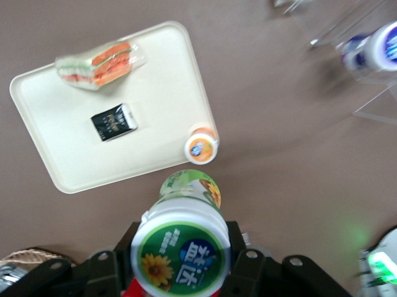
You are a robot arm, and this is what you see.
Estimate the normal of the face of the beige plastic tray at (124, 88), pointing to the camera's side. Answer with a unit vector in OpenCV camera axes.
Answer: [-0.07, 0.26, -0.96]
